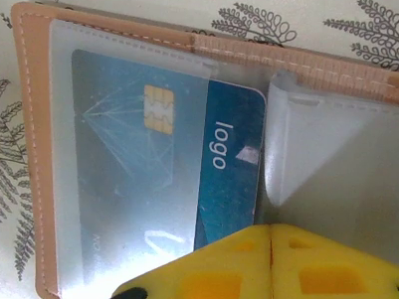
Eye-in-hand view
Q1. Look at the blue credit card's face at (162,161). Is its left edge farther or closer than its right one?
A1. Farther.

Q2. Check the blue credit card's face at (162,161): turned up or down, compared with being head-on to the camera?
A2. Down.

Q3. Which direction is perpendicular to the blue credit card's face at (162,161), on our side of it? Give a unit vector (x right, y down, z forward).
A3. (-0.52, 0.34, -0.78)

